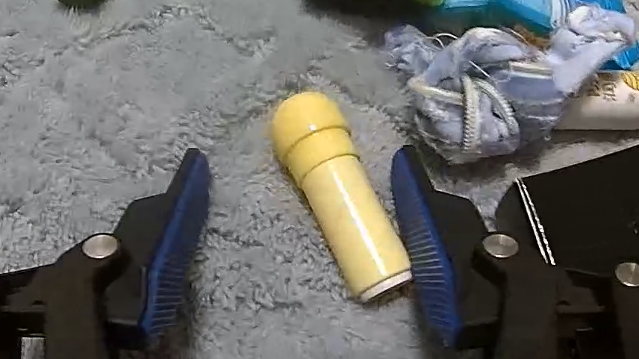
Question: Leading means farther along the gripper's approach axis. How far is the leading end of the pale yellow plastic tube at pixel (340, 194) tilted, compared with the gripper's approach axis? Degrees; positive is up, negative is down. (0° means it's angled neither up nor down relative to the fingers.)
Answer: 37

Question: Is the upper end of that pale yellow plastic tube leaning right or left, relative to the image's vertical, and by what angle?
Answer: left by 27 degrees

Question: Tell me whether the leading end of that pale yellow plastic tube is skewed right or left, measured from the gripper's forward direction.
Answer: left

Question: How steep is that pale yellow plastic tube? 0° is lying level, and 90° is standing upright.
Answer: 2 degrees

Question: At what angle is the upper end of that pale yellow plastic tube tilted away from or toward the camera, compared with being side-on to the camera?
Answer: away from the camera by 16 degrees

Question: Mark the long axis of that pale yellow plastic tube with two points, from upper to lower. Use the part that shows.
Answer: (291, 96) and (390, 291)

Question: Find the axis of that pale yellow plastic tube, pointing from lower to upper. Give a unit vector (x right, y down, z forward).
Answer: x=-0.41, y=-0.86, z=0.31

